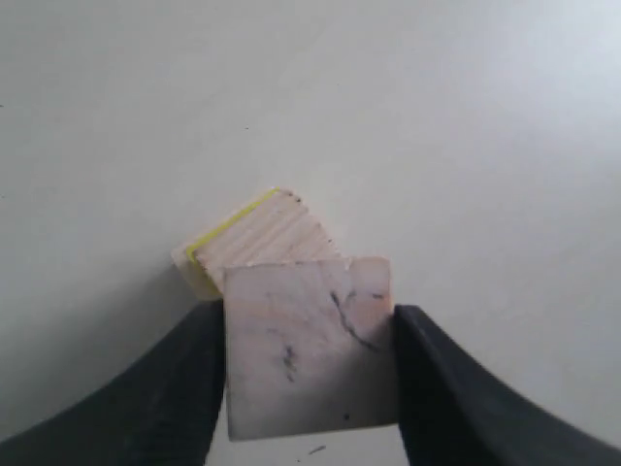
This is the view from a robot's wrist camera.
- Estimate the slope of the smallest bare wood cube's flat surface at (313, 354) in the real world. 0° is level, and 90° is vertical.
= 6 deg
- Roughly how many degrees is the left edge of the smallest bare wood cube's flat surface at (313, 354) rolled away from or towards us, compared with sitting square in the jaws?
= 7 deg towards
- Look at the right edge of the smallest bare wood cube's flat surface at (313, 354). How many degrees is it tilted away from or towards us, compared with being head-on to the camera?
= 8 deg away
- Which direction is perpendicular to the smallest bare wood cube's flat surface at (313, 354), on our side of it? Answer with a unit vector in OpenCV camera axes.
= (0.13, -0.06, -0.99)
